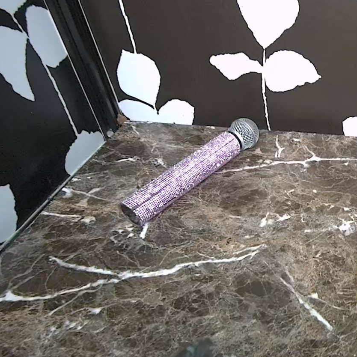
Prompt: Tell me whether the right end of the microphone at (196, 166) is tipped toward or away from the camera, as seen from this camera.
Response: away

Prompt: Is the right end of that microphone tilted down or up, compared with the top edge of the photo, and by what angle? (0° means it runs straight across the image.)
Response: up by 36°

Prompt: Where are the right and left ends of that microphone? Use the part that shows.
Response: (255, 124) and (126, 216)

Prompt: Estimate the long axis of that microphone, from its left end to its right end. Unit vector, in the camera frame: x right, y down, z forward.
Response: [0.72, -0.56, 0.42]

